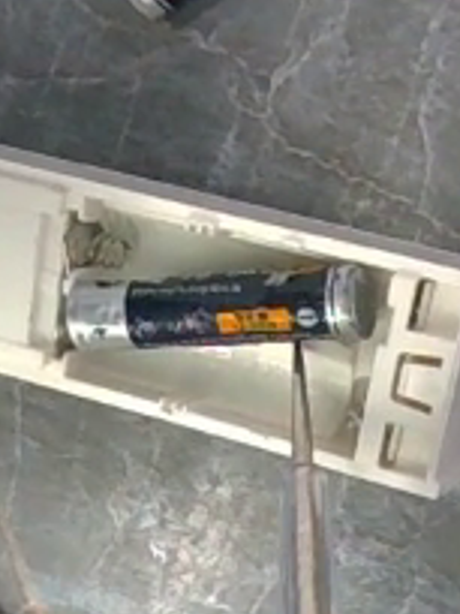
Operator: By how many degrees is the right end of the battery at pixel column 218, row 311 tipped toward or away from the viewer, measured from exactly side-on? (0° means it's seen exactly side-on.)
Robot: 28 deg toward
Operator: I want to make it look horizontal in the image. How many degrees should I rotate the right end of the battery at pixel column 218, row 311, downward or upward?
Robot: turn it 2 deg down
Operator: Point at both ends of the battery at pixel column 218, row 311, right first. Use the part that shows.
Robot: column 370, row 305 and column 63, row 317
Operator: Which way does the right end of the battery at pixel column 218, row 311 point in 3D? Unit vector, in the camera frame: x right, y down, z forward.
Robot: x=0.89, y=-0.04, z=-0.46
